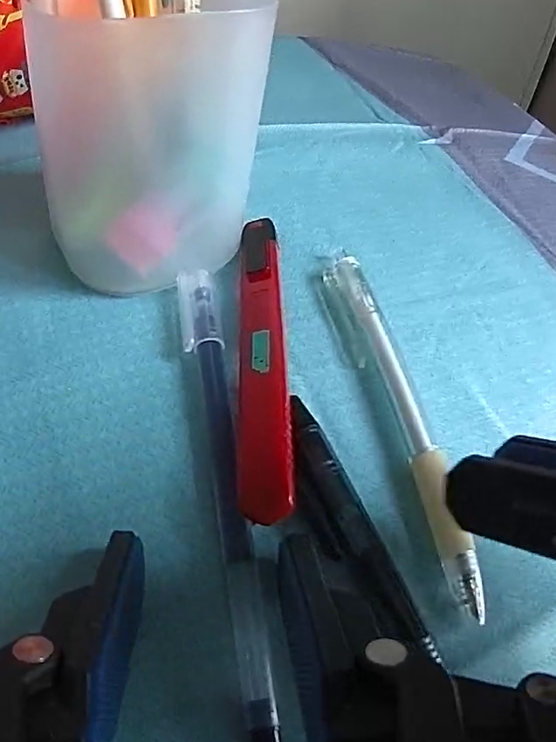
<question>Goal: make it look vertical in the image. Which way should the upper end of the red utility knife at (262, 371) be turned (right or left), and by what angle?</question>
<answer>Turn it right by 1°</answer>
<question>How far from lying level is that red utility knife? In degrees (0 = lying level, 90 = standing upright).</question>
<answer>4°</answer>
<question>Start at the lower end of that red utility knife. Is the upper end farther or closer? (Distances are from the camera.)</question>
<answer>Farther</answer>
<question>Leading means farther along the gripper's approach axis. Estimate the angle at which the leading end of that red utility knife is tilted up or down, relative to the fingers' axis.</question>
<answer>Up by 38°</answer>
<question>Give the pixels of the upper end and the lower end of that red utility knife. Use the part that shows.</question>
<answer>(257, 217) and (265, 526)</answer>
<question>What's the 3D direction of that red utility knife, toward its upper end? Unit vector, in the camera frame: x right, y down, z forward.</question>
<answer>(-0.04, -0.75, 0.66)</answer>
